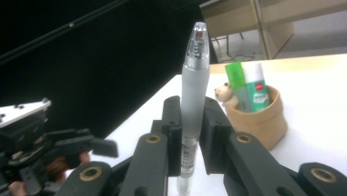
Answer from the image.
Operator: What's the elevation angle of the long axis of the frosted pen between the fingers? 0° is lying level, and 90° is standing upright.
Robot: 62°
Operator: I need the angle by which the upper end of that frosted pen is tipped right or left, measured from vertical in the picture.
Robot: right by 5°
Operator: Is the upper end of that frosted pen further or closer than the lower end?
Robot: closer
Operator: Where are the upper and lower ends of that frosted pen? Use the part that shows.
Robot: <200, 22> and <185, 195>
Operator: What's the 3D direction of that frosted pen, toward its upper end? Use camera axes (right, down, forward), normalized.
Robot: (0.02, -0.89, -0.46)
